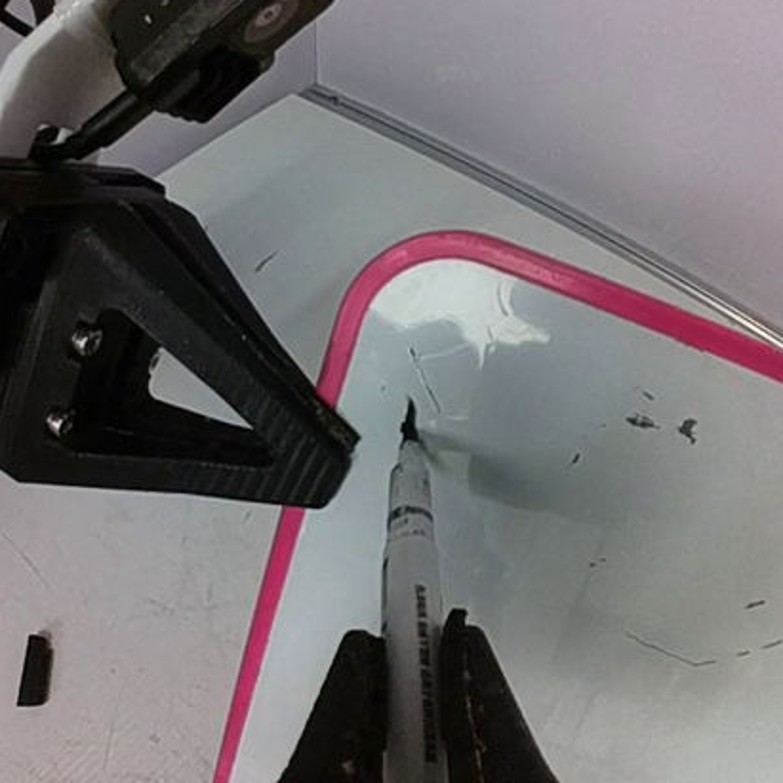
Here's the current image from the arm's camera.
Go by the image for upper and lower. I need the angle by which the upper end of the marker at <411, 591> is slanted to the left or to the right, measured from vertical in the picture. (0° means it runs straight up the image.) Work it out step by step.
Ends: upper <407, 401>; lower <416, 782>
Result: 1° left

